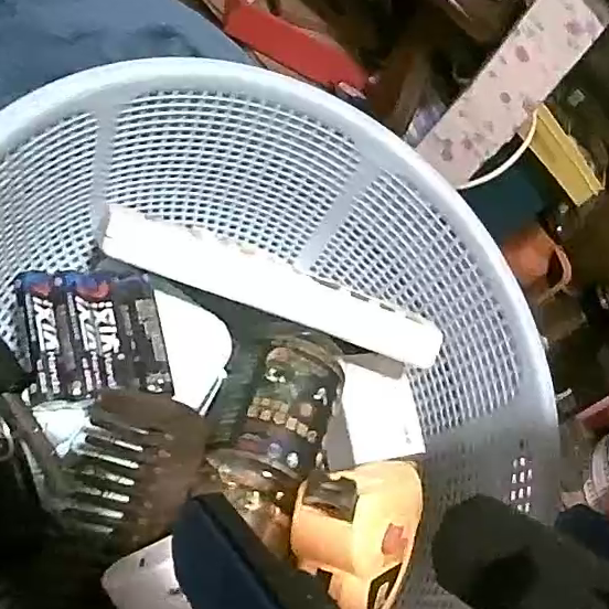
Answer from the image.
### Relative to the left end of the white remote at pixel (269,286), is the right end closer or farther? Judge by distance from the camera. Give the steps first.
Ends: right (439,354); left (93,224)
Axis, left to right (right, down, forward): [0.91, 0.32, 0.28]
Result: Farther.

